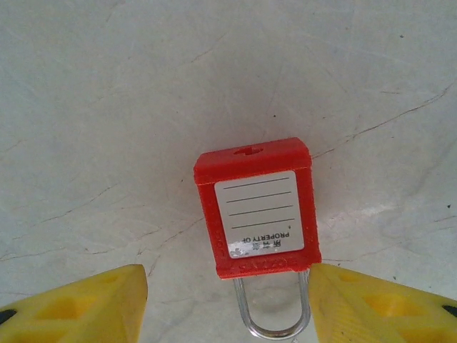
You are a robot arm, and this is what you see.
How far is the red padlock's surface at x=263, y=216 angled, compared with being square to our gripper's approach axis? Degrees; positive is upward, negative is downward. 8
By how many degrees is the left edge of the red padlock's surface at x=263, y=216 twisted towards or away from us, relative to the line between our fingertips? 4° away
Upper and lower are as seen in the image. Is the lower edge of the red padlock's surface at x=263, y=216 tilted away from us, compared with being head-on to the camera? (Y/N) Y
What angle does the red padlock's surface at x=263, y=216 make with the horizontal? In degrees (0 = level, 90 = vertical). 0°
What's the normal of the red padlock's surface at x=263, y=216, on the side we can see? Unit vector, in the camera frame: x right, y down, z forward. (-0.05, 0.31, -0.95)
